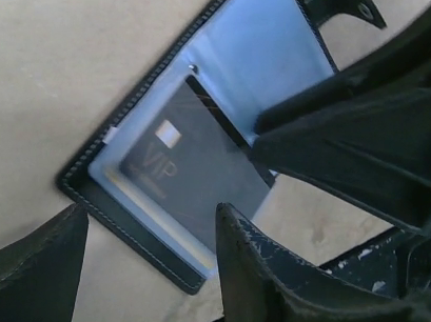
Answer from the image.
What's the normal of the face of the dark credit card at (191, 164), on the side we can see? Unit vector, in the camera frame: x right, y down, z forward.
x=0.60, y=0.24, z=-0.76
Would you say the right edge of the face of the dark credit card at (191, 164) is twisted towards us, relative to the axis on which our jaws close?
No
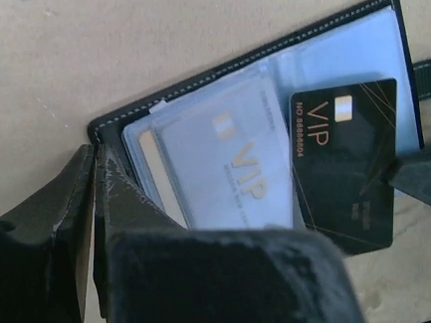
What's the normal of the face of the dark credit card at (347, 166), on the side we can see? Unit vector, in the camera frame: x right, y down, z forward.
x=0.38, y=0.33, z=-0.86
